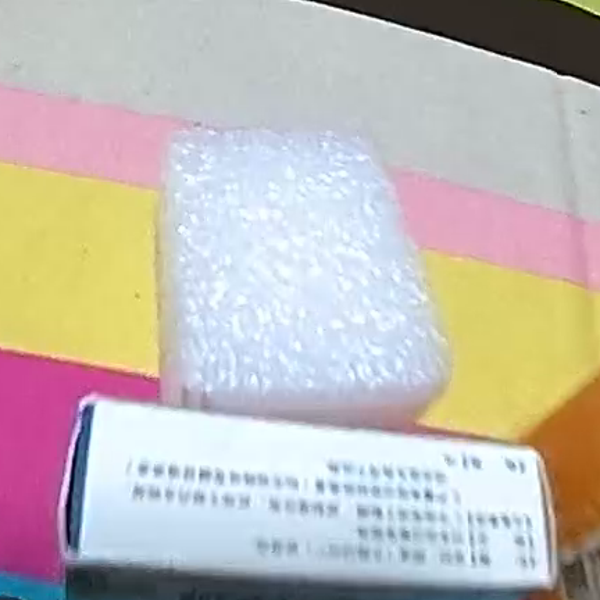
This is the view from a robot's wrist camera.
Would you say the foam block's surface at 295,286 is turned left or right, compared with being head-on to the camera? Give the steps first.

Normal (right, down, forward): (0.19, -0.55, -0.81)
Result: Right

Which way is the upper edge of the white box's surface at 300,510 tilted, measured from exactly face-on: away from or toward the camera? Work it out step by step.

Normal (right, down, forward): (0.23, -0.53, -0.82)
Result: Away from the camera

